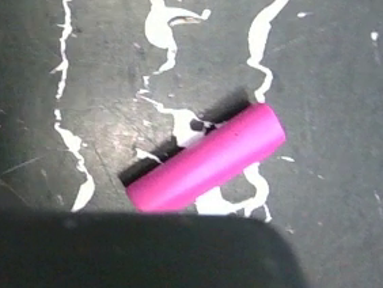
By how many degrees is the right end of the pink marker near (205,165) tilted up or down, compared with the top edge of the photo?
Up by 31°.
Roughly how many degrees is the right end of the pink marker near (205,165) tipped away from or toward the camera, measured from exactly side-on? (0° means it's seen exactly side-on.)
Toward the camera by 1°.
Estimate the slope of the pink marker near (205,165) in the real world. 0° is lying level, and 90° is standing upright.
4°.
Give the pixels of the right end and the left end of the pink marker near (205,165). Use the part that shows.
(280,119) and (135,207)
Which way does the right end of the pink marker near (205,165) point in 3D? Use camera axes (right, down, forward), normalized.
[0.82, -0.57, -0.02]
